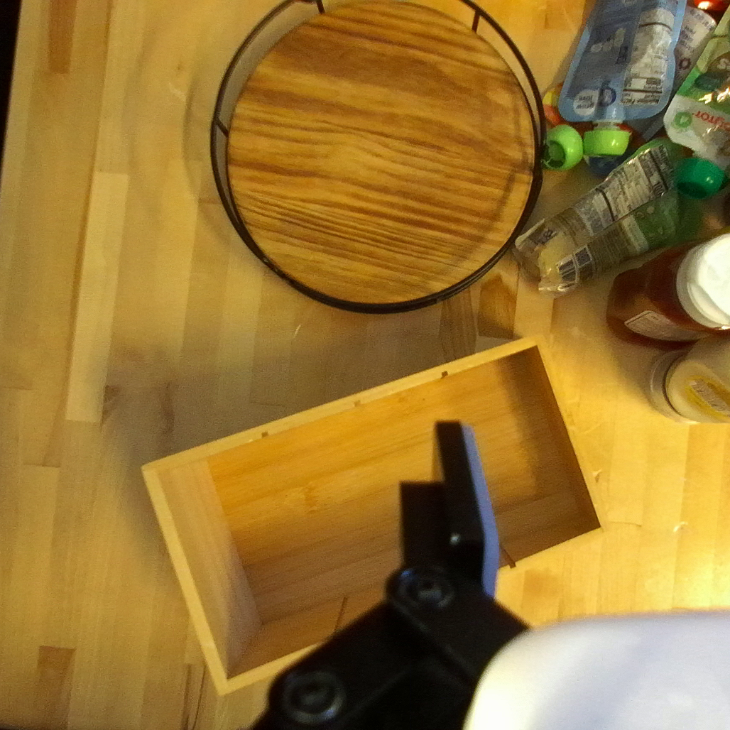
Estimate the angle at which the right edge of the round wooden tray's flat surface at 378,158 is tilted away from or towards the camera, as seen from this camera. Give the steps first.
Normal (right, down, forward): [-0.04, -0.05, -1.00]
Result: 2° towards the camera.
